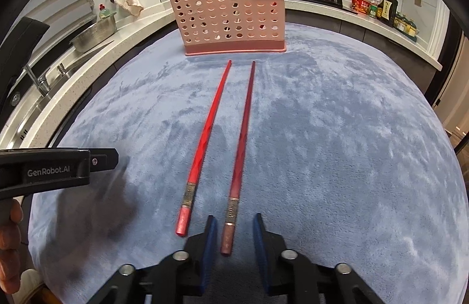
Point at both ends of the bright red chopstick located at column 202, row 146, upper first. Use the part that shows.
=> column 230, row 60 and column 180, row 236
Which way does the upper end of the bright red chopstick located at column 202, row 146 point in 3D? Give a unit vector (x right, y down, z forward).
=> x=0.13, y=-0.80, z=0.59
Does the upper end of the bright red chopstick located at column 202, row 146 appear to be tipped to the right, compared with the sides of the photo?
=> yes
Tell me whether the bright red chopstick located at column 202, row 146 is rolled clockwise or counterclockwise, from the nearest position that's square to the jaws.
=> CW
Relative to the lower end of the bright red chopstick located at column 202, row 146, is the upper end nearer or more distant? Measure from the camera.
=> more distant
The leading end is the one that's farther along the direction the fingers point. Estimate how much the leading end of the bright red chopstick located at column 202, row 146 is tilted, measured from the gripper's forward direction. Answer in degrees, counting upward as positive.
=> 46
